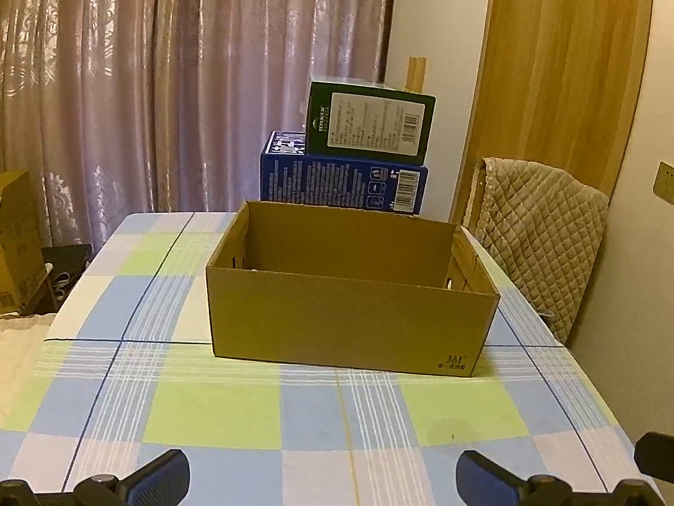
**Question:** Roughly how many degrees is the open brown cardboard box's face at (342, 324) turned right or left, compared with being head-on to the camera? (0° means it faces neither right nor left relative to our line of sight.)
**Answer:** 0 degrees

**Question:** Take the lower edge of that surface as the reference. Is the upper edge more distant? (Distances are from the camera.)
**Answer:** No

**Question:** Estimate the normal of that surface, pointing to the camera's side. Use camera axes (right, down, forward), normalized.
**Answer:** (-0.01, 0.46, -0.89)

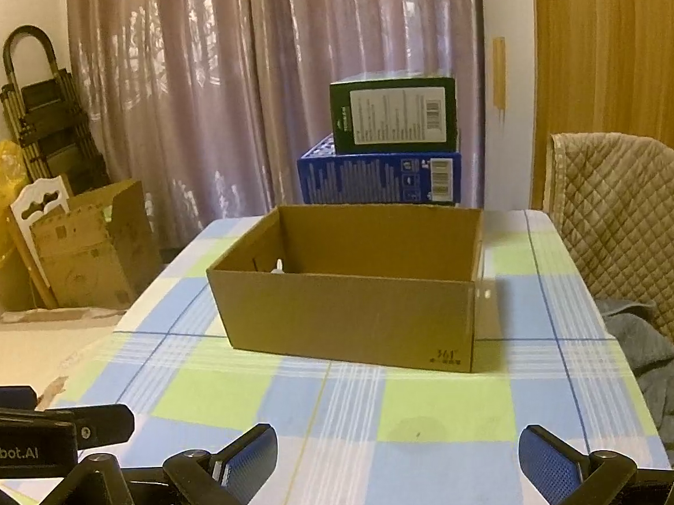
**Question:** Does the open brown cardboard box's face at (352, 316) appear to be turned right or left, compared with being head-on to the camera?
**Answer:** Left

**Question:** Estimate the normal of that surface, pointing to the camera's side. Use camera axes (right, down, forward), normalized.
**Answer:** (-0.32, 0.48, -0.82)

